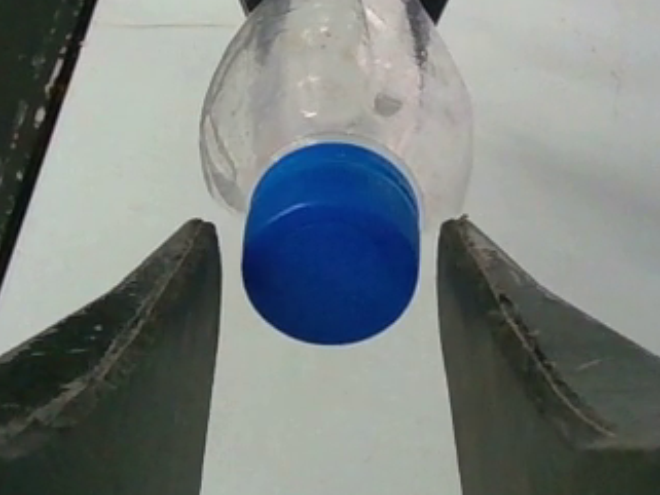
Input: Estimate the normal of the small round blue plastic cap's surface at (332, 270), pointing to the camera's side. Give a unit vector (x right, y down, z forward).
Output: [0.00, 0.46, -0.89]
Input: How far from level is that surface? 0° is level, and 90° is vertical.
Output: 40°
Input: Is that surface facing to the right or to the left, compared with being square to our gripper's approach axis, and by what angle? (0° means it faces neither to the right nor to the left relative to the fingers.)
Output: 0°
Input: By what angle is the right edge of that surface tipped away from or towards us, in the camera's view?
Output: 0°
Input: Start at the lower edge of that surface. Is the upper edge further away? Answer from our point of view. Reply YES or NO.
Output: NO
